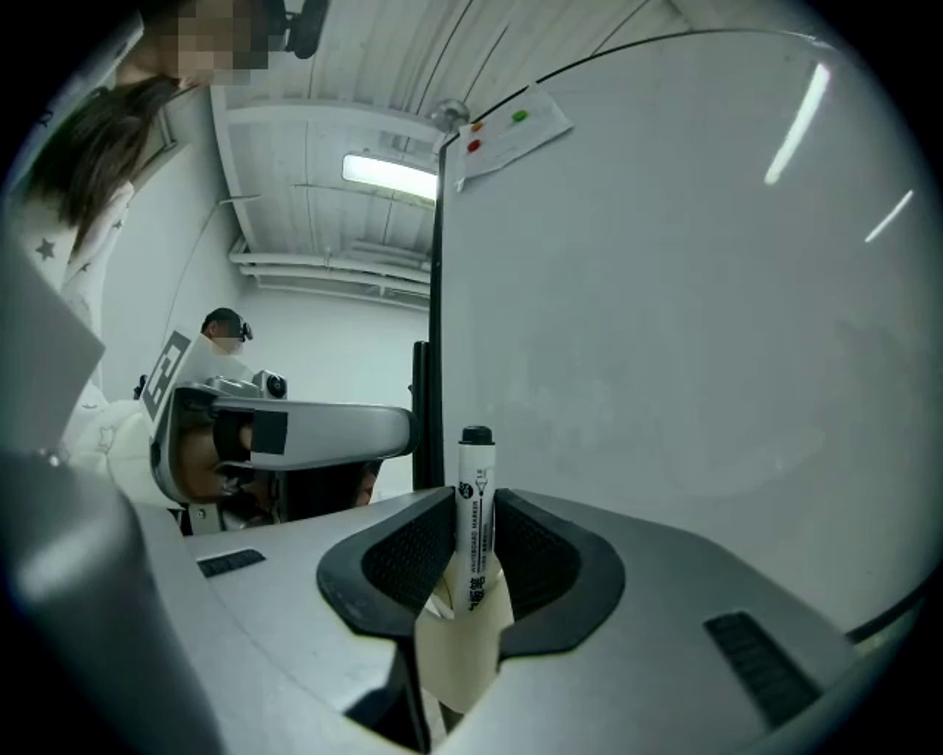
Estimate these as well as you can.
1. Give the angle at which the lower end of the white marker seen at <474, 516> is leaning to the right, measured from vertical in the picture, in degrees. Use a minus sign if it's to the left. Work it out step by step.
Ends: lower <468, 616>; upper <479, 426>
Result: -3
